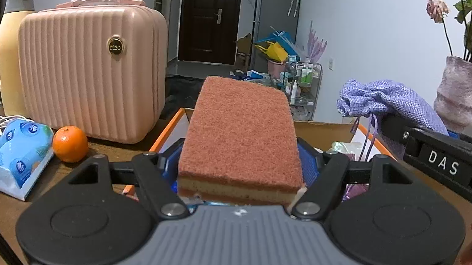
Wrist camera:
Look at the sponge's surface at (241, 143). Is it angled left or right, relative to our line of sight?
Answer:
Right.
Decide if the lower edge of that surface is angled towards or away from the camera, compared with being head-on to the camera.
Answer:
Towards.
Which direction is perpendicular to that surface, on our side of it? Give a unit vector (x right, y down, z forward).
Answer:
x=0.15, y=-0.73, z=-0.66
